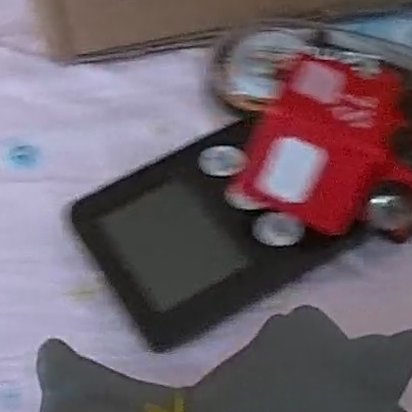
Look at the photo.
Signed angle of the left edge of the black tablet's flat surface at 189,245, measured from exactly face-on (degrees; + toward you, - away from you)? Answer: -6
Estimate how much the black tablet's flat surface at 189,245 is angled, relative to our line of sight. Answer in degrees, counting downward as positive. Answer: -31
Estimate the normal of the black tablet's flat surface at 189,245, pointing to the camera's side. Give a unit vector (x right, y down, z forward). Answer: (-0.07, -0.56, -0.82)
